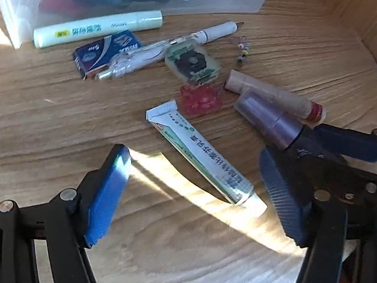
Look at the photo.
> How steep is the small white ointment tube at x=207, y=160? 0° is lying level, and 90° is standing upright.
2 deg
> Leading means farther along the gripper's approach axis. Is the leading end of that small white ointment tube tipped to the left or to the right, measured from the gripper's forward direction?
left
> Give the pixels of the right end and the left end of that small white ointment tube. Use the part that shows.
x=262, y=213 and x=153, y=105
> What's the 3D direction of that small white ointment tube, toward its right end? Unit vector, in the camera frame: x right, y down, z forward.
x=0.68, y=0.70, z=-0.20
